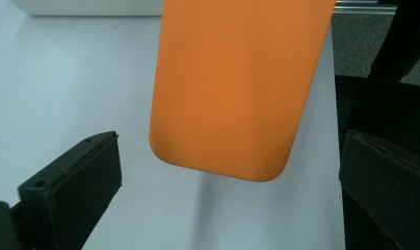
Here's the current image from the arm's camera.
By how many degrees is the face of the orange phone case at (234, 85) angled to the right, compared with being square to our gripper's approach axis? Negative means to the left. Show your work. Normal (right, down, forward): x=-0.07, y=0.26, z=-0.96
Fingers: x=-0.02, y=-0.30, z=0.95
Result: -5
